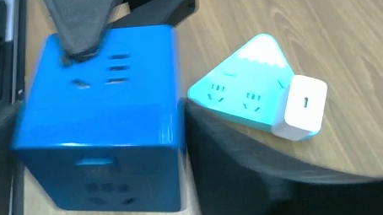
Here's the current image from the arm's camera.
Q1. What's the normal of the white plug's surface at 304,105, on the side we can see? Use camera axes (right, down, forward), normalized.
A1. [0.00, -0.28, -0.96]

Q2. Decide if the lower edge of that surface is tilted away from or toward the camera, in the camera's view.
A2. Toward

